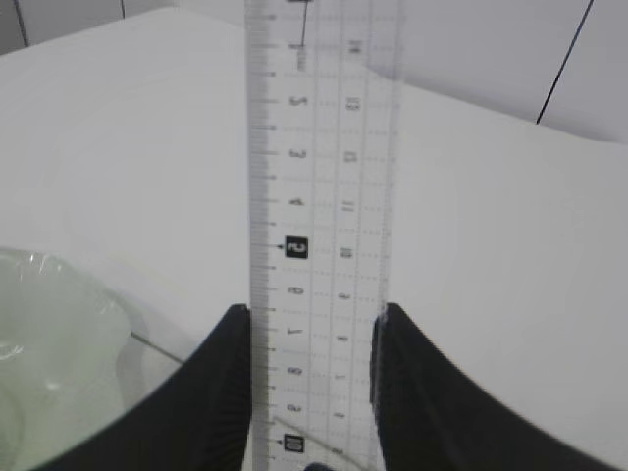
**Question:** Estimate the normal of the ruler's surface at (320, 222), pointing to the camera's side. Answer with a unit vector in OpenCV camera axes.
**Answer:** [-0.08, 0.28, -0.96]

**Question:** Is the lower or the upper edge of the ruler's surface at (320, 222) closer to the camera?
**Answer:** upper

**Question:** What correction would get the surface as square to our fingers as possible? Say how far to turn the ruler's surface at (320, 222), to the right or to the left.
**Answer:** turn it right by 6 degrees

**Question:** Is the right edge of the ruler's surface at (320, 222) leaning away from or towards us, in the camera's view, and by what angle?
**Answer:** towards by 4 degrees

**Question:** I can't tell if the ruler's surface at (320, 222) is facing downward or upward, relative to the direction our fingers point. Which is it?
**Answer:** up

